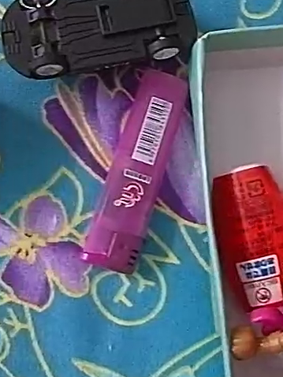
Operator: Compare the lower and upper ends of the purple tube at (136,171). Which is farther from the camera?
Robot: Upper
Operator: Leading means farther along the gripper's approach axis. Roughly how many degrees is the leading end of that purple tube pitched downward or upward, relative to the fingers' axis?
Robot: Up by 38°
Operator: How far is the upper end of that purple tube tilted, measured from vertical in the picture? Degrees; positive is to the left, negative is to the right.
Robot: -18
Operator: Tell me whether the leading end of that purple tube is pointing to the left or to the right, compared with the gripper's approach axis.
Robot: Right
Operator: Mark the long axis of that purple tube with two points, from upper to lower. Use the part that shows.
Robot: (168,73) and (104,268)
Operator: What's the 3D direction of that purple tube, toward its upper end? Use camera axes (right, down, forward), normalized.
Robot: x=0.29, y=-0.93, z=0.21
